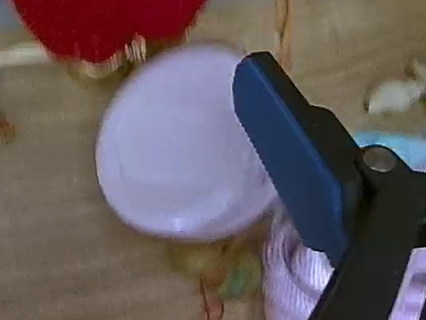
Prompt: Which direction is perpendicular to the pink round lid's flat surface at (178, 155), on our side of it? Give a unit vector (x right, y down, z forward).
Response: x=0.05, y=-0.27, z=-0.96

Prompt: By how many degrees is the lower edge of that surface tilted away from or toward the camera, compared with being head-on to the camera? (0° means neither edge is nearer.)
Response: toward by 16 deg

